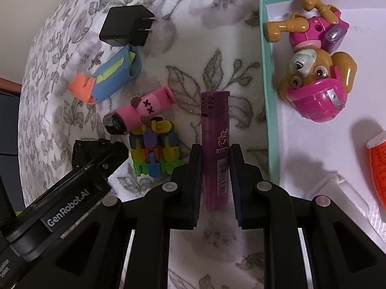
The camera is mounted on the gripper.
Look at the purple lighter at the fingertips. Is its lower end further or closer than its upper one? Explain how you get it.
Ends: lower (216, 211); upper (213, 91)
Axis, upper to lower (right, down, forward): x=0.05, y=0.96, z=0.29
Result: further
